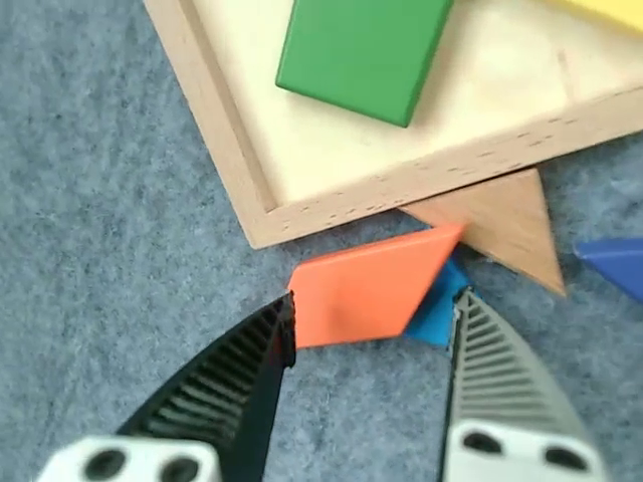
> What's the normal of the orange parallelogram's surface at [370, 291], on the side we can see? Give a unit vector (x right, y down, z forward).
(-0.48, 0.16, -0.86)
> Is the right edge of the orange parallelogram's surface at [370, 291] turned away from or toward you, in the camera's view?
toward
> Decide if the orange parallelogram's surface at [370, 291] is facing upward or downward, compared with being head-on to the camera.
down
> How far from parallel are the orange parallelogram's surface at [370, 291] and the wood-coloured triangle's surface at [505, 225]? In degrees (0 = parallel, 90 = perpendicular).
15 degrees
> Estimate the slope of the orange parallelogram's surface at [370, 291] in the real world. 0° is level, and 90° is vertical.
16 degrees
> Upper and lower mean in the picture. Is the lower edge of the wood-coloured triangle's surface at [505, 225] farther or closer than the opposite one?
farther
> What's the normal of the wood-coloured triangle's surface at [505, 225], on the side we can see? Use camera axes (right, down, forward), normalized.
(-0.28, 0.32, -0.90)
